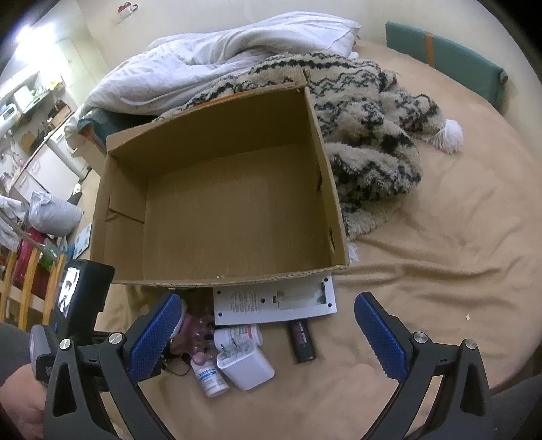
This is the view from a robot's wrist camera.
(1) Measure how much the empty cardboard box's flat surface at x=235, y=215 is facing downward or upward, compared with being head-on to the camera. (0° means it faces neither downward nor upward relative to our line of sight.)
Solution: 18 deg up
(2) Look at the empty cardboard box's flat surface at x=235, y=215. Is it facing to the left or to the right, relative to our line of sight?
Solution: left
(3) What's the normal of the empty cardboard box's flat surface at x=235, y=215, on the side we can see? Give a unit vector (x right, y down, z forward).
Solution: [-0.19, -0.28, -0.94]
